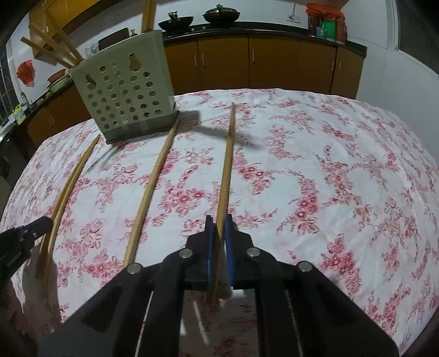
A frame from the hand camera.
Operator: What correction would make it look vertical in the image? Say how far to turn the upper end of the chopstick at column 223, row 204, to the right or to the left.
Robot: Turn it left by 6°
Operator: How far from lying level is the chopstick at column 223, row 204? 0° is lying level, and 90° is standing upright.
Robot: 1°
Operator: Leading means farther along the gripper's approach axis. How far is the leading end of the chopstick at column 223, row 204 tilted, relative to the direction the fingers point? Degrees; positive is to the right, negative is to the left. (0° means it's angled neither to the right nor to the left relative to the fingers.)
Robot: 8
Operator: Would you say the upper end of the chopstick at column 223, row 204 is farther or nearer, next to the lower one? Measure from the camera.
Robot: Farther
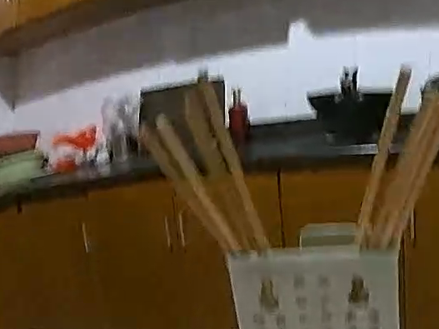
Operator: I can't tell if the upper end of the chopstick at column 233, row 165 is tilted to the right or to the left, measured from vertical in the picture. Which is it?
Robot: Left
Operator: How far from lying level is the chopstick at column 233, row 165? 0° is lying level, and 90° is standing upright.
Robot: 74°
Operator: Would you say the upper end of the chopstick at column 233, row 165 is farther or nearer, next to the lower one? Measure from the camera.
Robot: Nearer
